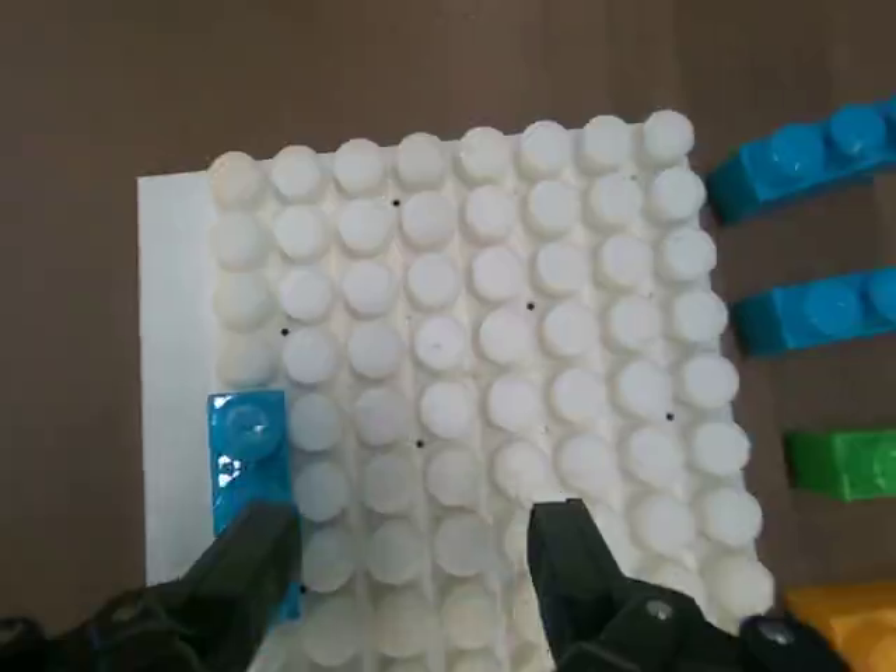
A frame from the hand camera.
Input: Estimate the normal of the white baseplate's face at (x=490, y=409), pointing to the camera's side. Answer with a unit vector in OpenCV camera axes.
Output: [0.00, -0.14, -0.99]
